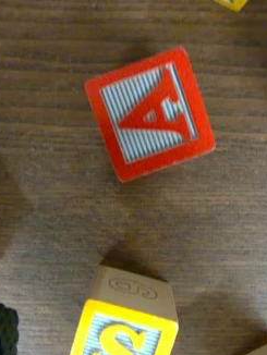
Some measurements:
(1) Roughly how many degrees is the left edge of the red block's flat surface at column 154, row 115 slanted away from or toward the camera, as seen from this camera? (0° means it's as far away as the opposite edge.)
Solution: 0°
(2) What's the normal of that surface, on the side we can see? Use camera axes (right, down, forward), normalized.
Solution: (-0.06, 0.11, -0.99)
